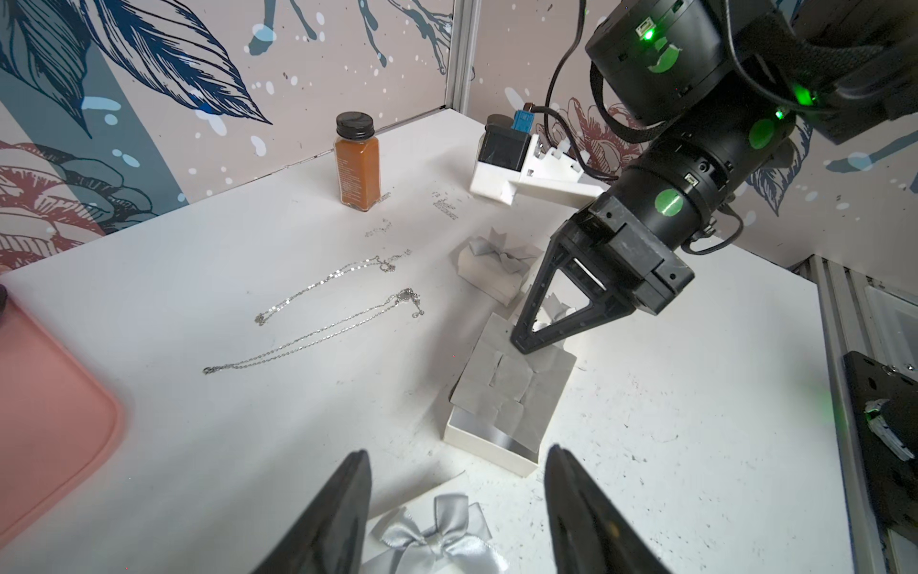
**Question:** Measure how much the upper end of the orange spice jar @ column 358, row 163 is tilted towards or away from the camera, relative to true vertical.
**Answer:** 1° away

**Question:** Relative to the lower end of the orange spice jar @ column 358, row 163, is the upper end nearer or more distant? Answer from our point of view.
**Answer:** nearer

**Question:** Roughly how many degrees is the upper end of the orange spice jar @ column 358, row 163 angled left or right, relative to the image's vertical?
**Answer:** 6° left

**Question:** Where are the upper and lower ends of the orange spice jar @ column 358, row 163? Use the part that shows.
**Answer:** column 353, row 111 and column 363, row 211

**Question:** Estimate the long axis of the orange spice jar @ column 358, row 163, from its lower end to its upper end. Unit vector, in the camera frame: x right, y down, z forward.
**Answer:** [0.12, -0.69, -0.72]

